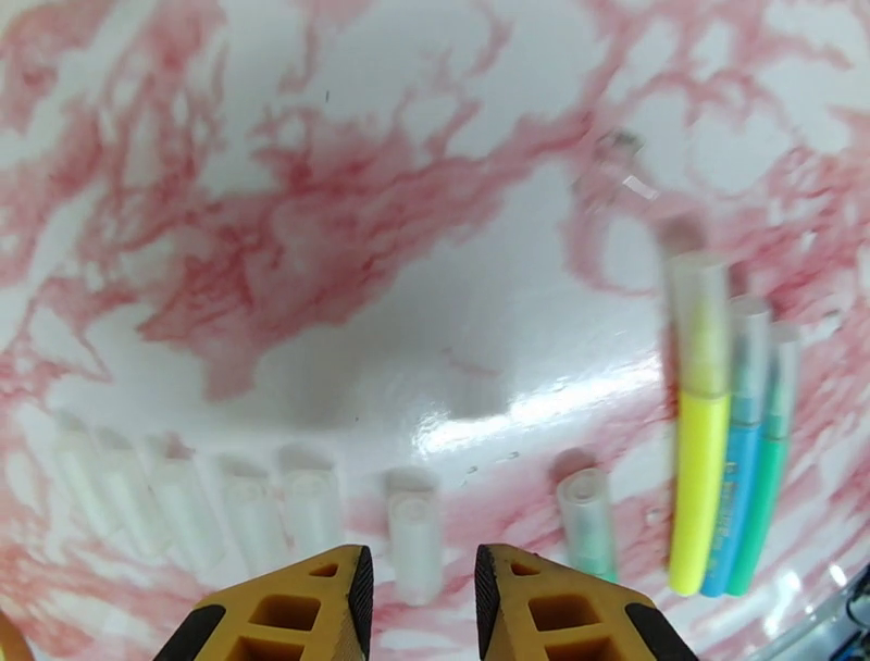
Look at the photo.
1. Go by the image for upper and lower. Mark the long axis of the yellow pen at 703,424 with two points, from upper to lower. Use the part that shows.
696,252 and 681,594
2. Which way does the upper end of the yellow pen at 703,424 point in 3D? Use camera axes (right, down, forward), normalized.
(-0.25, -0.92, -0.30)
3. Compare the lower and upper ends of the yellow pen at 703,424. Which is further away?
Lower
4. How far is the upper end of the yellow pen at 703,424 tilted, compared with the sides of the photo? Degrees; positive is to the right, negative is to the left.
3
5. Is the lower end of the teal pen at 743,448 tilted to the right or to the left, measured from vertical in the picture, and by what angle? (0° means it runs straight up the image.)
Left by 7°
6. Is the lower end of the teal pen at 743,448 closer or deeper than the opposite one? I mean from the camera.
Deeper
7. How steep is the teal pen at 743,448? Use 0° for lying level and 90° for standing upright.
3°
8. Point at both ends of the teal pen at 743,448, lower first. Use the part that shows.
711,596 and 749,296
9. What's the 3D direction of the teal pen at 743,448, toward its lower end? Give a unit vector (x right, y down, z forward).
(0.26, 0.92, 0.30)
